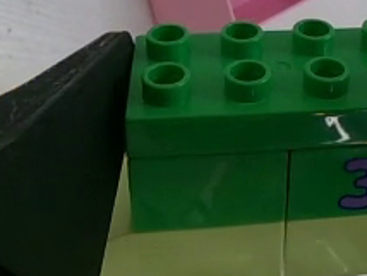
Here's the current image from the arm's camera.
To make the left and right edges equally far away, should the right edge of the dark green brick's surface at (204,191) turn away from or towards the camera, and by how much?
0°
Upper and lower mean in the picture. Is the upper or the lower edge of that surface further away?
the lower edge
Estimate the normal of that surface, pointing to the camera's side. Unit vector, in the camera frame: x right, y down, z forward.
[-0.03, 0.65, -0.76]
